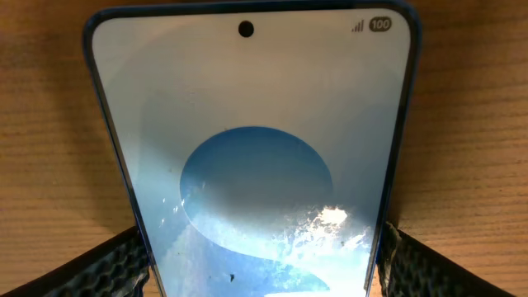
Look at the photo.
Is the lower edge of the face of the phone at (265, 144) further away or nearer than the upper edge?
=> further away
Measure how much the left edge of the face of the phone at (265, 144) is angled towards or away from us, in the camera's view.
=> away from us by 1 deg
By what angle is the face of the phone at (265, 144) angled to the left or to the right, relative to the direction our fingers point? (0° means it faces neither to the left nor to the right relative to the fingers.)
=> to the left by 1 deg
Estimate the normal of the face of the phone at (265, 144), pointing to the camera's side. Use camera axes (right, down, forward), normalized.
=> [-0.03, 0.42, -0.91]
